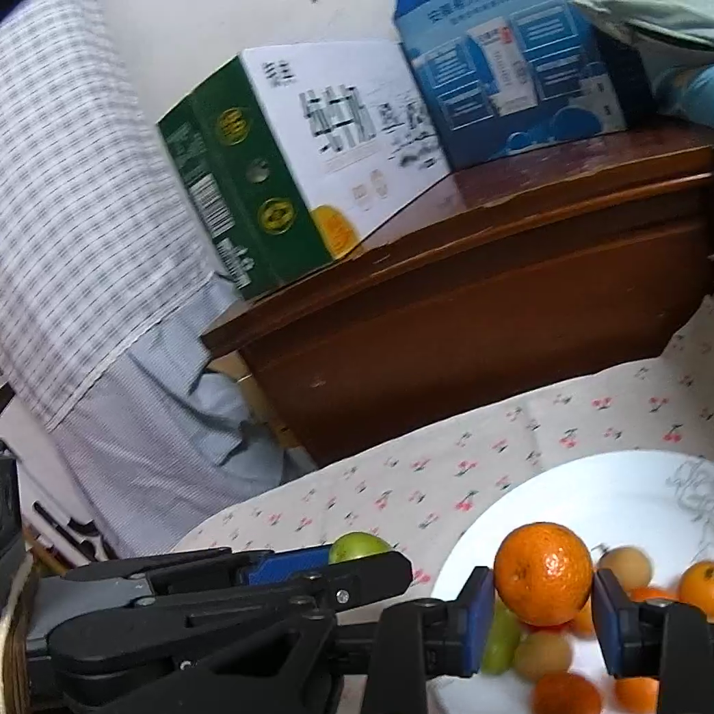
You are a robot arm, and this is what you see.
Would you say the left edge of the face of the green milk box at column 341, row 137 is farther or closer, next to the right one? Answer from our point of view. closer
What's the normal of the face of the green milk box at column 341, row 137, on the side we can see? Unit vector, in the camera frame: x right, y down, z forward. [0.78, -0.21, -0.58]
